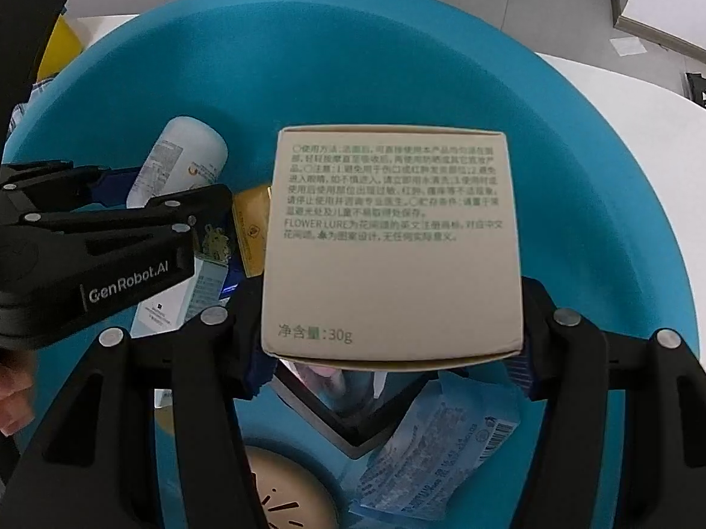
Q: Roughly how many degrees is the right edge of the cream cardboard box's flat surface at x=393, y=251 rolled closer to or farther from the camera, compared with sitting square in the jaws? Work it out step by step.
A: Normal (right, down, forward): x=-0.08, y=-0.14, z=-0.99
Line between the fingertips: x=1.00, y=0.02, z=-0.08
Result: 0°.
